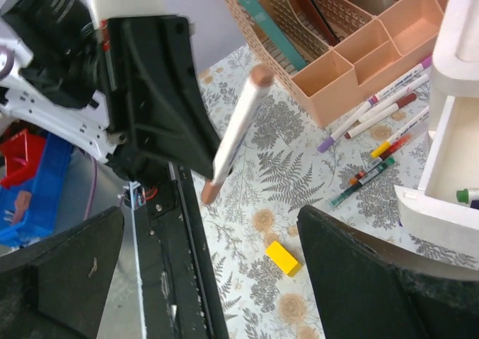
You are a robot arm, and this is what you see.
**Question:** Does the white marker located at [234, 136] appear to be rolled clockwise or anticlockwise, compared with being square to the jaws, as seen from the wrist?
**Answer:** clockwise

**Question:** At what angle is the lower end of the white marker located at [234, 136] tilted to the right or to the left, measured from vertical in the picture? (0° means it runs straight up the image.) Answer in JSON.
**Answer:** {"direction": "left", "degrees": 23}

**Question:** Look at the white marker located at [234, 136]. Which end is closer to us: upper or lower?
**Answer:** the upper end

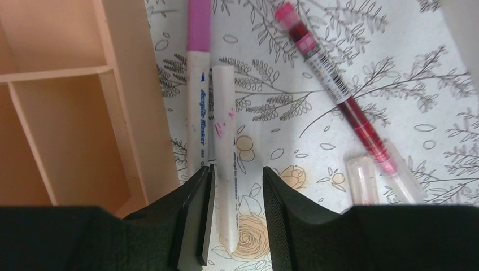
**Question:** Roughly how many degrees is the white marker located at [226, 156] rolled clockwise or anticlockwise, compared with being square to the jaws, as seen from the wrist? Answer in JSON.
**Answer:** {"direction": "anticlockwise", "degrees": 2}

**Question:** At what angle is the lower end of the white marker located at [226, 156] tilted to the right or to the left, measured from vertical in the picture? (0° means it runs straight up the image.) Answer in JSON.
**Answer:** {"direction": "right", "degrees": 2}

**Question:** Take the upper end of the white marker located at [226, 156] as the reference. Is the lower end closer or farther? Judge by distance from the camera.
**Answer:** farther

